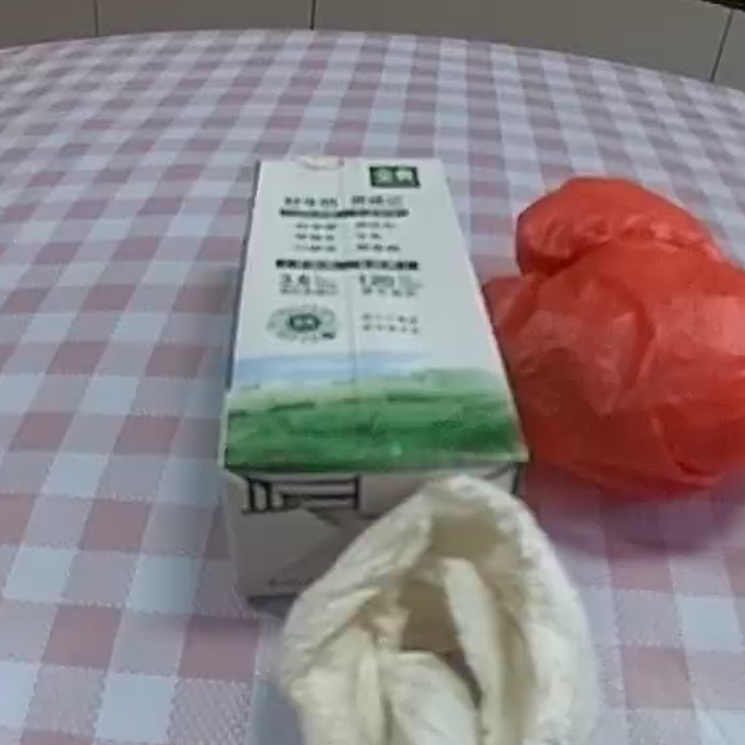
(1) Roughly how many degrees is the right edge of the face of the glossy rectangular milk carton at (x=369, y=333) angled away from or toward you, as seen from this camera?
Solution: Away by 5°
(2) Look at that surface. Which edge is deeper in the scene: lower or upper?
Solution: Upper
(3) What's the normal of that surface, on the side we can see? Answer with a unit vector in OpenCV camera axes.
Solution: (0.05, -0.79, -0.61)
